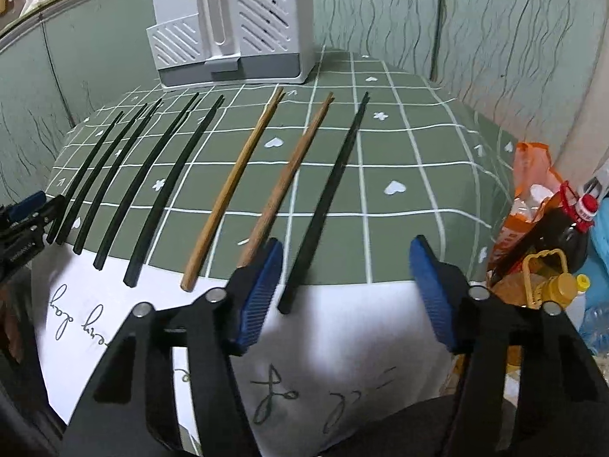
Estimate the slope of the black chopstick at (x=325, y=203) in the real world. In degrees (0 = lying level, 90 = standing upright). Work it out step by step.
Ends: upper (x=368, y=92); lower (x=282, y=314)
Axis, lower to upper (right, down, forward): x=0.33, y=-0.79, z=0.52
Up: x=-0.10, y=-0.58, z=-0.81
Result: 0°.
